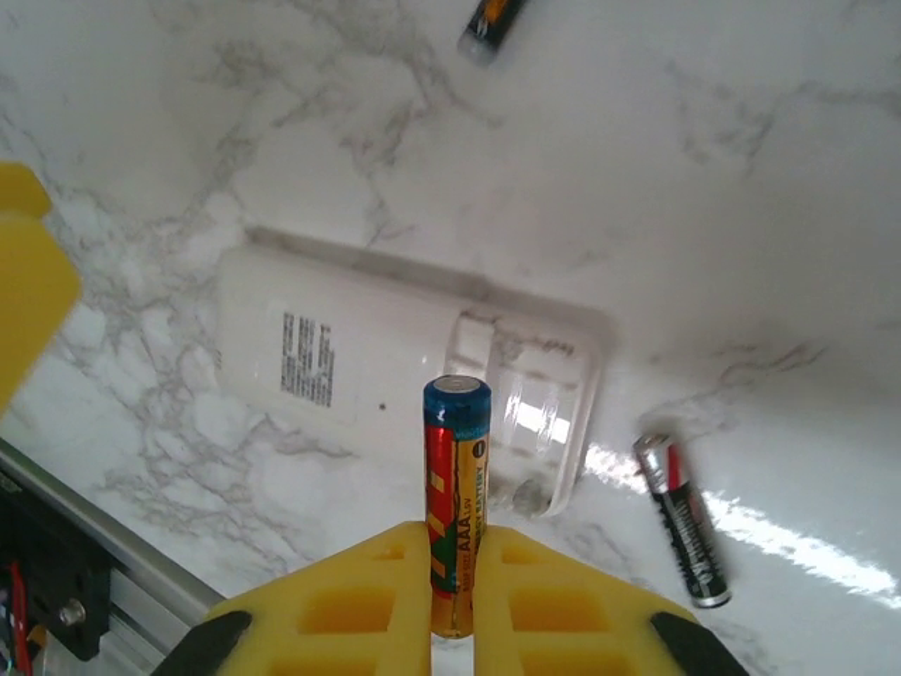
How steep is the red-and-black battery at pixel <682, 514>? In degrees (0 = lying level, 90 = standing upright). 2 degrees.
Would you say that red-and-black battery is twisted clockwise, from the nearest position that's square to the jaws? No.
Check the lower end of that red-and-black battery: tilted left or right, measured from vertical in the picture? Right.
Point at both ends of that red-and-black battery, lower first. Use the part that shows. <717, 607> and <651, 432>
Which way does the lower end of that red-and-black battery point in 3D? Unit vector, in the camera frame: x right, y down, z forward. x=0.35, y=0.94, z=-0.03
